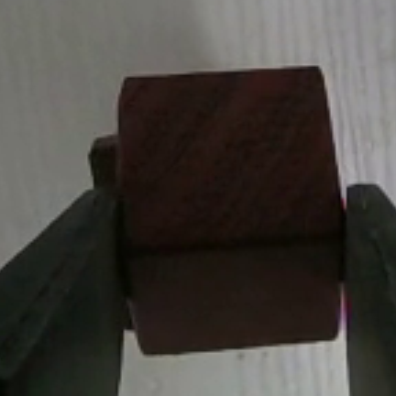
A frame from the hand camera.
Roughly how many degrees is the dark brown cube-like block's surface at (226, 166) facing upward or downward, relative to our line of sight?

Upward by 22°.

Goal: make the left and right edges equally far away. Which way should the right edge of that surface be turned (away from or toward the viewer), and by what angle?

Turn it toward the viewer by 2°.

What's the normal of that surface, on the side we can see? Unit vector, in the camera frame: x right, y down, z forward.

x=0.00, y=-0.36, z=-0.93

